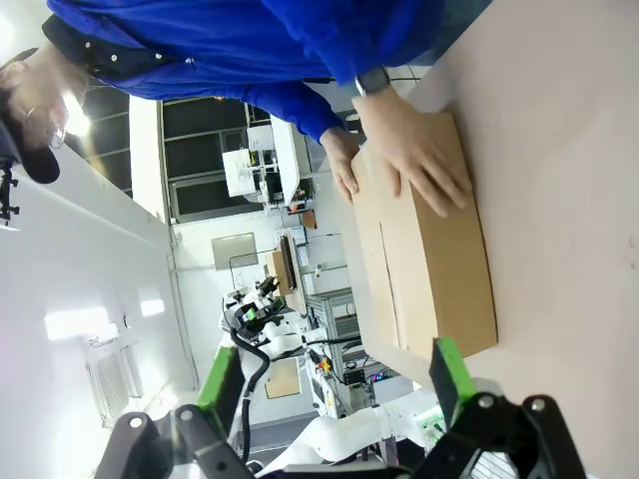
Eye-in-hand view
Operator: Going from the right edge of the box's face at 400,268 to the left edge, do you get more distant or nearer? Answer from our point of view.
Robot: More distant
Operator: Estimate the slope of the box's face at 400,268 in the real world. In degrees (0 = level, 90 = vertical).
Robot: 0°
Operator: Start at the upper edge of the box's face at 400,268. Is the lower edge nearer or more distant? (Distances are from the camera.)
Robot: More distant
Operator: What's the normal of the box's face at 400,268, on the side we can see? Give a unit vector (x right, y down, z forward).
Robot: [-0.96, 0.17, -0.21]
